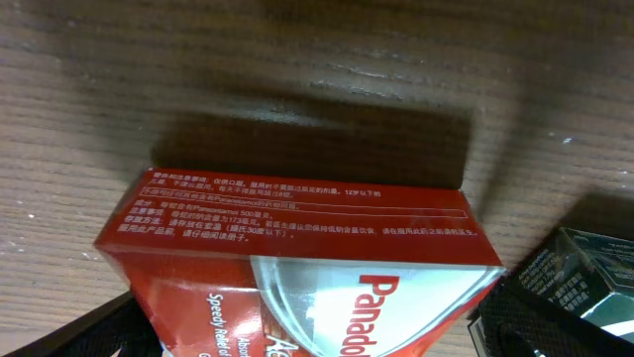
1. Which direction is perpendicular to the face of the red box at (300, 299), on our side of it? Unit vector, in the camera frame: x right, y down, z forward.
x=0.02, y=0.53, z=-0.85
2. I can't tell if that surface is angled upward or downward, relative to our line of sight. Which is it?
down
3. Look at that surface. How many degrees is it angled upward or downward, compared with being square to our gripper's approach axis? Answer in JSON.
{"direction": "down", "degrees": 6}
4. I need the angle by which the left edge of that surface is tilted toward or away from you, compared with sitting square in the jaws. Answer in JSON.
{"direction": "toward", "degrees": 2}
